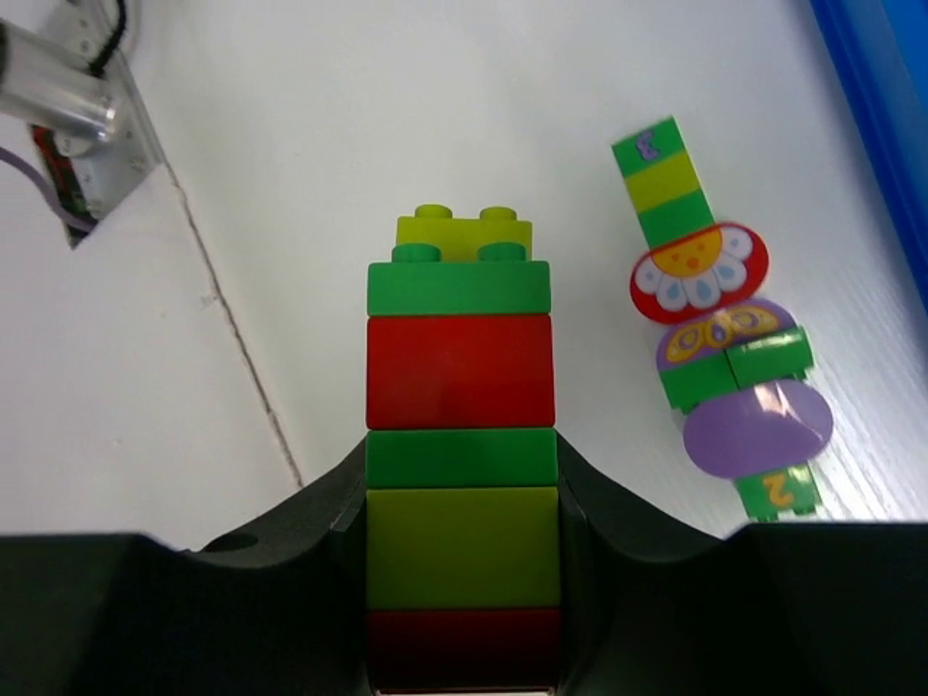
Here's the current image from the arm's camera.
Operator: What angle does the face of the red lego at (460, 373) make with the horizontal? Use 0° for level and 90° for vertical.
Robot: 25 degrees
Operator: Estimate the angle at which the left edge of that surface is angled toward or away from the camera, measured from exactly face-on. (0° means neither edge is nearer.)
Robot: 2 degrees away
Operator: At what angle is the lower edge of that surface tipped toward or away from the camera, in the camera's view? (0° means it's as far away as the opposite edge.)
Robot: 9 degrees toward
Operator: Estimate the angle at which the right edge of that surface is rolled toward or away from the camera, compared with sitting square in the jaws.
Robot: 1 degree toward
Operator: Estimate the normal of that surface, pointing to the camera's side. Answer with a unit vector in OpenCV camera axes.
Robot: [-0.03, -0.21, -0.98]
